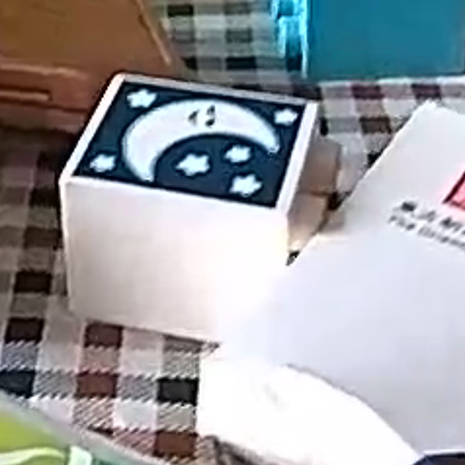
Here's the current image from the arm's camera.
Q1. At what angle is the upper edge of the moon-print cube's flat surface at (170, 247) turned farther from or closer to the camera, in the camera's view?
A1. 38 deg closer.

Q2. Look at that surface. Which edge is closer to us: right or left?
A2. Right.

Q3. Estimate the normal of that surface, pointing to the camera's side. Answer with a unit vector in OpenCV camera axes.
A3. [-0.24, 0.59, -0.77]

